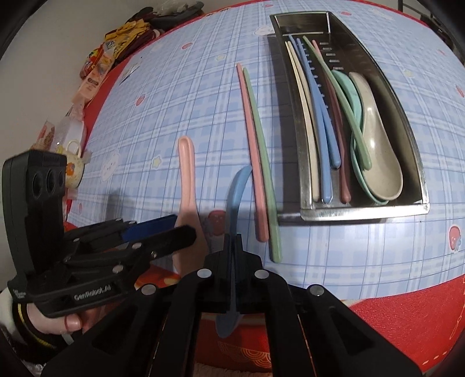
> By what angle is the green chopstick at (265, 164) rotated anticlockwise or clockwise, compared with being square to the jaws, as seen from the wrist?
anticlockwise by 6 degrees
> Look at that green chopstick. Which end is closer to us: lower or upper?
the lower end
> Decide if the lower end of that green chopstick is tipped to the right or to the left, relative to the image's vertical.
to the right
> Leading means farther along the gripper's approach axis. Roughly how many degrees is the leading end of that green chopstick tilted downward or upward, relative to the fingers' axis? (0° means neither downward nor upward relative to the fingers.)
upward by 59 degrees
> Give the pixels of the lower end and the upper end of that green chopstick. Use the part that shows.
(277, 262) and (244, 67)
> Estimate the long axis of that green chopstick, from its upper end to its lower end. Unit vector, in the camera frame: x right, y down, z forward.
[0.08, 0.95, -0.30]
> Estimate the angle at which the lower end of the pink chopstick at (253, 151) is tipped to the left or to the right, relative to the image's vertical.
to the right by 8 degrees
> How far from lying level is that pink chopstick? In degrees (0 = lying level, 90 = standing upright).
0 degrees
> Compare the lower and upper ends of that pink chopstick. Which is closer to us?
the lower end
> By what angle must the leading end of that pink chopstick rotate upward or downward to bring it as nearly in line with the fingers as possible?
turn it downward by 60 degrees
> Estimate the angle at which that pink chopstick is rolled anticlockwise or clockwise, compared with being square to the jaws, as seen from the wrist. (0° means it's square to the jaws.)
anticlockwise by 5 degrees
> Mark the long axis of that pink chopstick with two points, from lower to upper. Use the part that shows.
(263, 242) and (239, 62)
